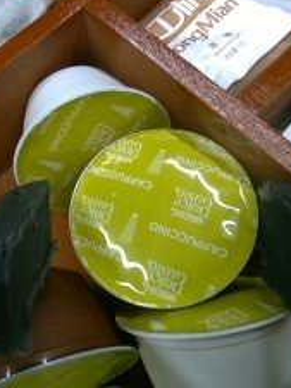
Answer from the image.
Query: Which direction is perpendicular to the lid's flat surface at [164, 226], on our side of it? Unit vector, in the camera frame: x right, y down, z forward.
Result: (-0.07, -0.34, -0.94)
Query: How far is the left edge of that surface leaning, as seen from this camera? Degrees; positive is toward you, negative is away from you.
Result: -1
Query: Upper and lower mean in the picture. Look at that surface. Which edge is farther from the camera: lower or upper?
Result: Upper
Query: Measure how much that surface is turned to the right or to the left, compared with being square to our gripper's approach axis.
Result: Left by 10°
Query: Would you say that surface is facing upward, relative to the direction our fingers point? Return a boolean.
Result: True
